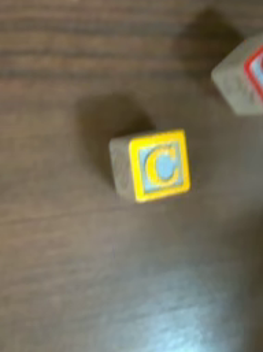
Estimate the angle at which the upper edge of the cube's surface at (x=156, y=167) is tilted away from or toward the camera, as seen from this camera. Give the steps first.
Normal (right, down, forward): [0.34, 0.08, -0.94]
Result: toward by 4°
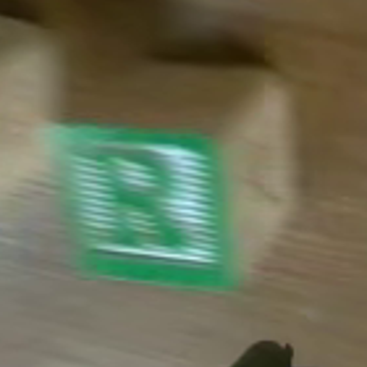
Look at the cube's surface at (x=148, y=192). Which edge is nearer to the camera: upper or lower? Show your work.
Normal (right, down, forward): [-0.41, 0.46, -0.79]
Result: upper
